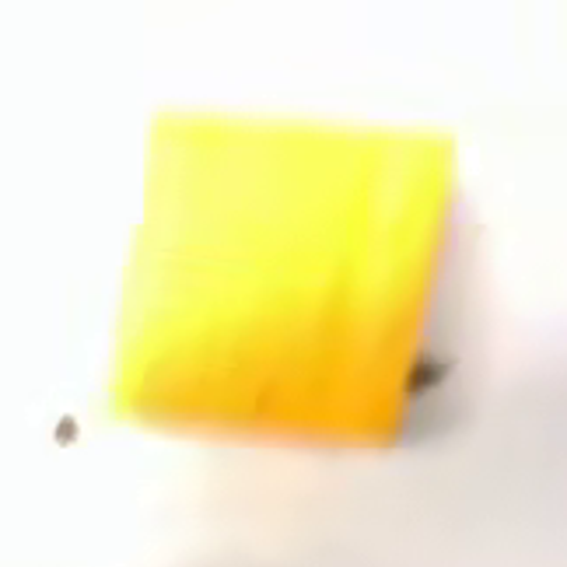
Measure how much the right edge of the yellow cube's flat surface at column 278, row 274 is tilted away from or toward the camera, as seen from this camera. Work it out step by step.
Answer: Normal (right, down, forward): [0.10, -0.12, -0.99]
Result: 6 degrees away.
